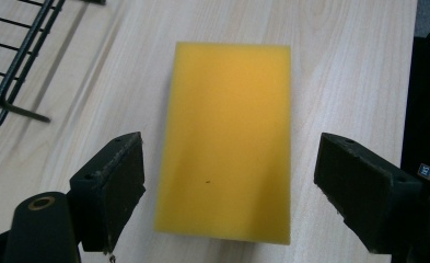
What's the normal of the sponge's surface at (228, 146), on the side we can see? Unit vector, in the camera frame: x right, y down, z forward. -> (-0.01, -0.24, -0.97)
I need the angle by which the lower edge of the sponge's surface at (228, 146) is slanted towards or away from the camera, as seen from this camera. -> Towards the camera by 10°.
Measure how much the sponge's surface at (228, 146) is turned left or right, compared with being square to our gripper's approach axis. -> Left by 2°.
